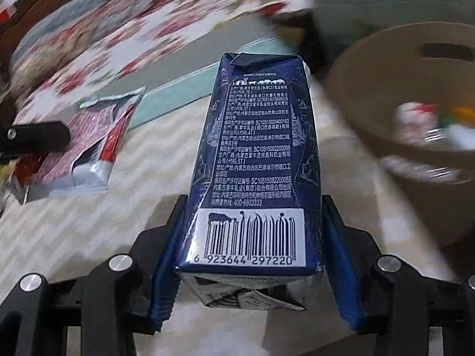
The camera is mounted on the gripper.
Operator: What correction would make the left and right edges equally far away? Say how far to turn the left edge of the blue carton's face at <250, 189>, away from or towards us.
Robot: Turn it 5 deg towards us
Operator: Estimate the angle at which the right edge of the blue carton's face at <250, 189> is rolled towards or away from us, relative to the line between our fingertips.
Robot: 4 deg towards
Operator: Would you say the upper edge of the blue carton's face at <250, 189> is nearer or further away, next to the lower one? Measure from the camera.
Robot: Further away
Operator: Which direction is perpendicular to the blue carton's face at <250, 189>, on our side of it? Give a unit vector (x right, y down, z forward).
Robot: x=-0.10, y=-0.57, z=-0.82
